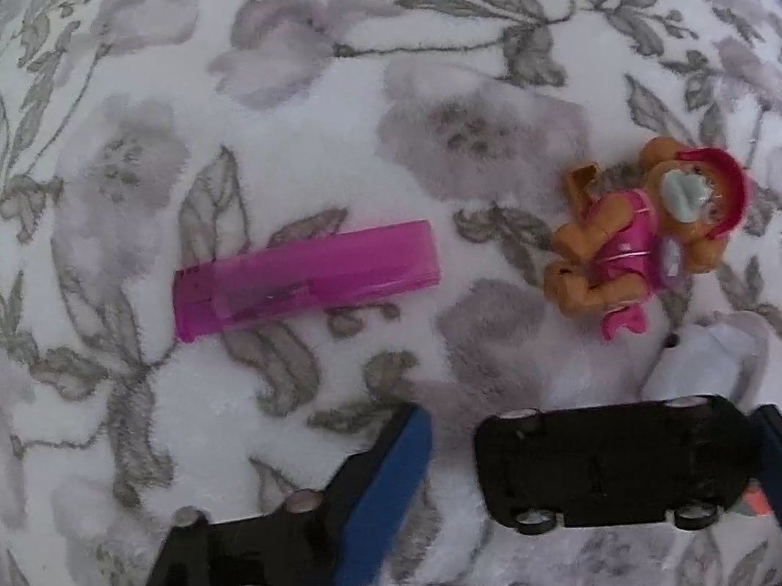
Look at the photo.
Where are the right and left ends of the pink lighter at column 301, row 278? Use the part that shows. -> column 437, row 253 and column 171, row 307
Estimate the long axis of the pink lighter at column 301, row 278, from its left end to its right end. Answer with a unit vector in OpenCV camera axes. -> [0.98, -0.19, 0.09]
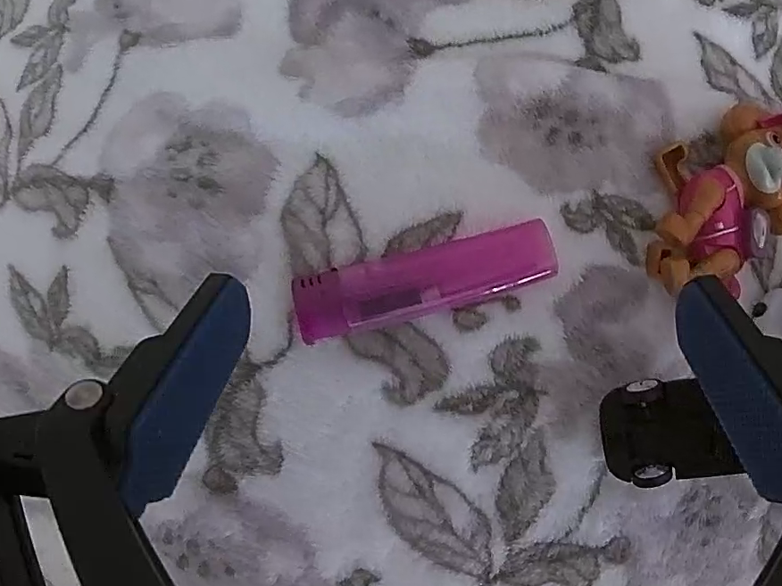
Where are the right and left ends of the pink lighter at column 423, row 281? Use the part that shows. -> column 553, row 242 and column 291, row 314
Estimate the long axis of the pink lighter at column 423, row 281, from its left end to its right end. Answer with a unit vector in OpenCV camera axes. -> [0.96, -0.27, 0.05]
